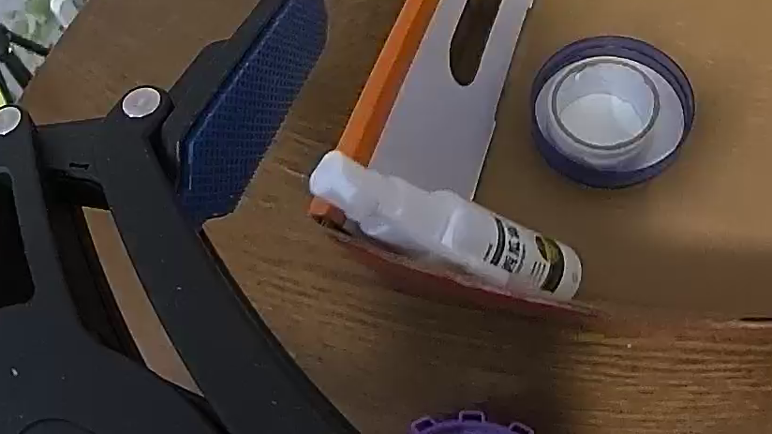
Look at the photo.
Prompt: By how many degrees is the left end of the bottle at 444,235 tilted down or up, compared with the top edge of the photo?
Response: 22 deg up

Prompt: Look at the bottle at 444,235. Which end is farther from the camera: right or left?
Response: right

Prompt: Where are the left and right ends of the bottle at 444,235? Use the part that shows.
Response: 313,171 and 582,282

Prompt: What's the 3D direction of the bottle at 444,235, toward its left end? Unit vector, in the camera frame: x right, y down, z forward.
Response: [-0.82, -0.39, -0.42]

